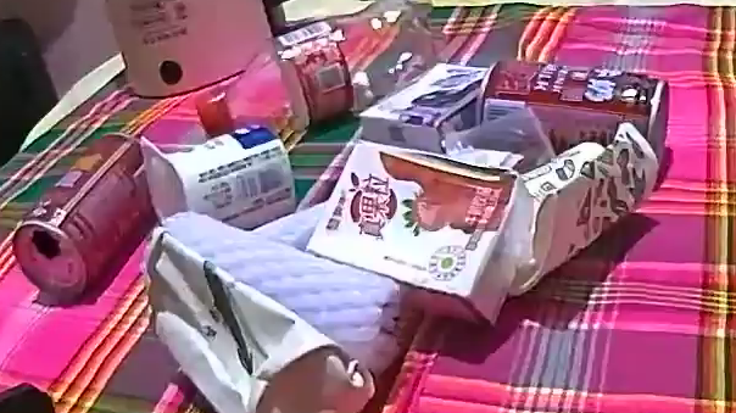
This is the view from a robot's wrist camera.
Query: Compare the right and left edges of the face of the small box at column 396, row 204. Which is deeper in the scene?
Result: left
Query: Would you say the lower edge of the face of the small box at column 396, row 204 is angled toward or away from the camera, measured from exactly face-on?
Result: toward
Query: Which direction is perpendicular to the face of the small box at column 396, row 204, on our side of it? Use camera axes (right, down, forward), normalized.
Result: x=-0.33, y=-0.38, z=-0.87
